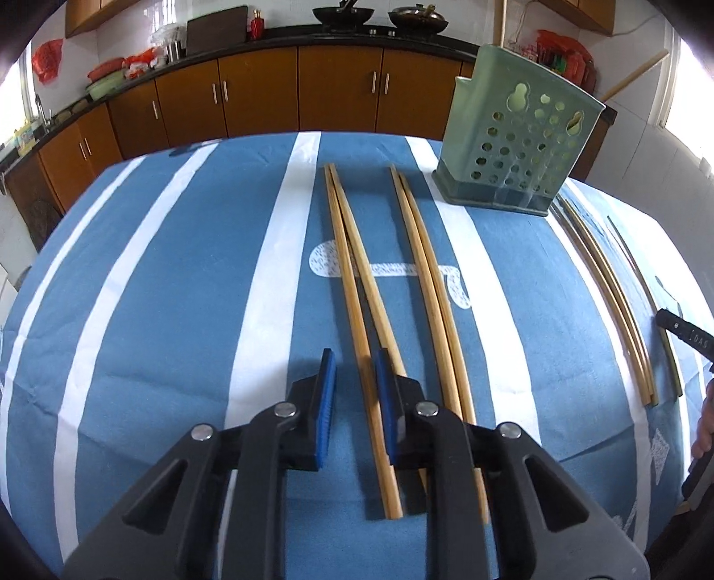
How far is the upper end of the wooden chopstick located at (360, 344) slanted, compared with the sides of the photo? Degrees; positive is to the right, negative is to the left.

-11

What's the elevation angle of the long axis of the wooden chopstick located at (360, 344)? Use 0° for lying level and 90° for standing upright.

0 deg

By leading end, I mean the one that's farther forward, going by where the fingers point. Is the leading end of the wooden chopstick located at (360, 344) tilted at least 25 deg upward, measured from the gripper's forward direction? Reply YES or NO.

YES

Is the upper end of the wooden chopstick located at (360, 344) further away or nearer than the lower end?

further away

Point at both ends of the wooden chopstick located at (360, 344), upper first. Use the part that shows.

(327, 166) and (394, 519)

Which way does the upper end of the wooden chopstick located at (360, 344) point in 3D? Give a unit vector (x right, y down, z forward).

(-0.16, -0.79, 0.59)

